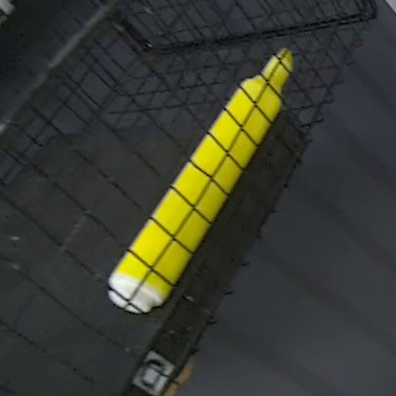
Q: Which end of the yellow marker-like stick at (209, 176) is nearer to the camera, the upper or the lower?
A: The lower end.
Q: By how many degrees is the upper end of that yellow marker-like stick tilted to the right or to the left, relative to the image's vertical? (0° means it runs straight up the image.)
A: To the right by 32°.
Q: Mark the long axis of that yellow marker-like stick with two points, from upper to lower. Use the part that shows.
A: (288, 50) and (125, 308)
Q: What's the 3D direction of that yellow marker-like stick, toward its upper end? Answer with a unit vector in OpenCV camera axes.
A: x=0.44, y=-0.73, z=0.52
